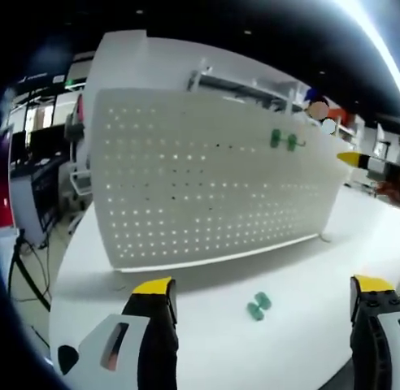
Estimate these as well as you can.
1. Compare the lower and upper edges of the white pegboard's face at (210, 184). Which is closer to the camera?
the upper edge
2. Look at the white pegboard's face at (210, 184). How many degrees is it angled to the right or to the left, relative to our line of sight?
to the right by 18 degrees
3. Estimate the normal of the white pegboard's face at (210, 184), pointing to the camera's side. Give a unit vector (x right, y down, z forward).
[0.25, 0.37, -0.89]
